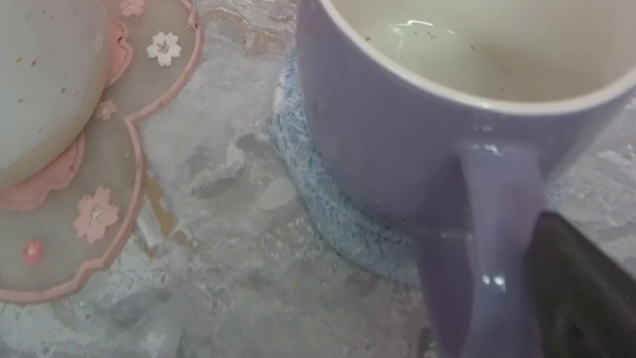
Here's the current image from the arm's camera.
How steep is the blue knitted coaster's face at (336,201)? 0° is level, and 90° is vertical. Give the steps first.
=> Normal (right, down, forward): x=-0.01, y=-0.38, z=-0.93
Up: x=0.07, y=-0.39, z=-0.92
Result: 5 deg.
